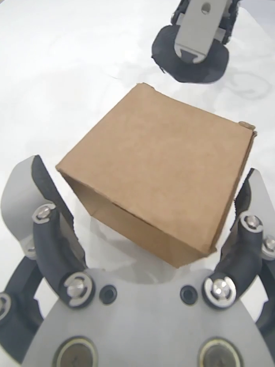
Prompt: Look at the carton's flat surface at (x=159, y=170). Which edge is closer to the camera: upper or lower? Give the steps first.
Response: Normal (right, down, forward): x=-0.05, y=-0.46, z=-0.88
Result: The lower edge

